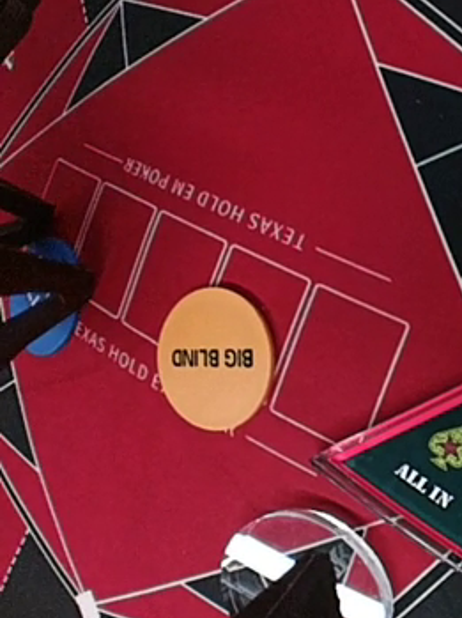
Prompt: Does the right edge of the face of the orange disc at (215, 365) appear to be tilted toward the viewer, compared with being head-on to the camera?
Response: Yes.

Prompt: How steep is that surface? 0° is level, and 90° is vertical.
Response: 1 degree.

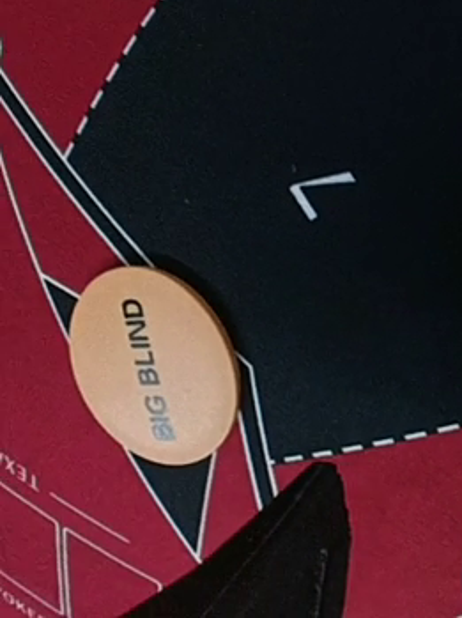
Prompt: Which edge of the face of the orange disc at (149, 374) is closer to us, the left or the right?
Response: Right.

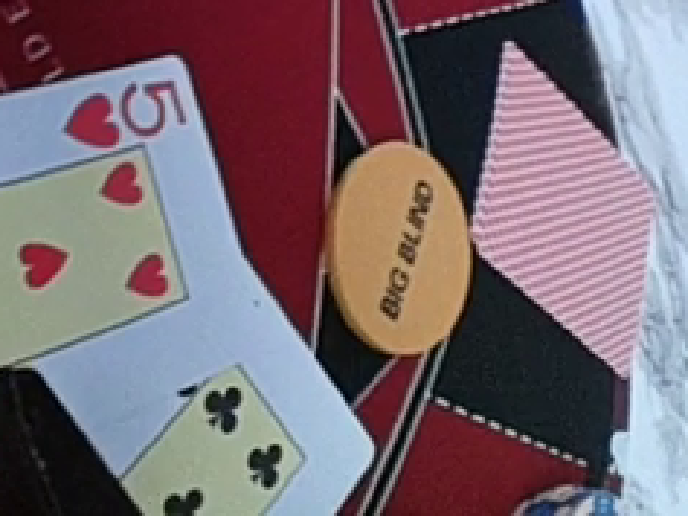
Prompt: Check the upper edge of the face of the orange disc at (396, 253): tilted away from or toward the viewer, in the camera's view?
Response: Away.

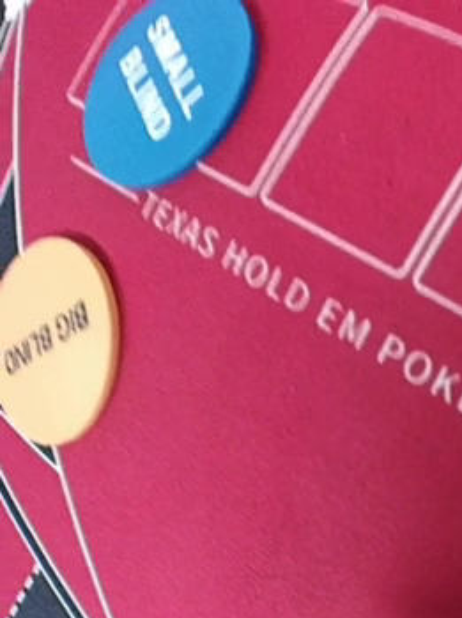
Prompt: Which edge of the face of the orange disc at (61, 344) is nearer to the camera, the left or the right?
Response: Right.

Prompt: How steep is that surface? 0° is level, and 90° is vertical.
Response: 1 degree.

